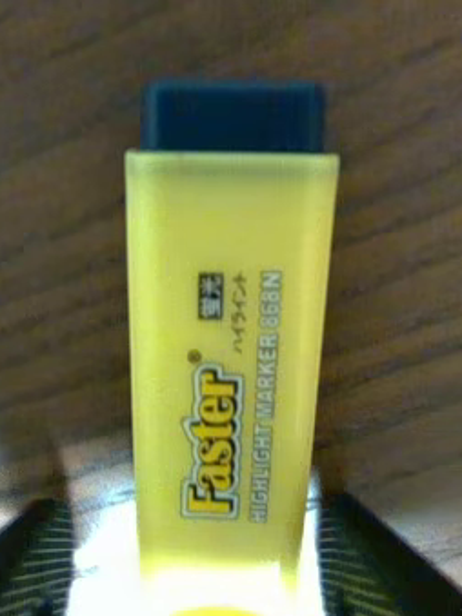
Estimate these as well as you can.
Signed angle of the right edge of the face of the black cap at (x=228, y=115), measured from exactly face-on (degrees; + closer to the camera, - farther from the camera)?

1

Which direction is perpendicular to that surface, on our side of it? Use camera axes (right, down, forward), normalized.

x=-0.02, y=0.05, z=-1.00

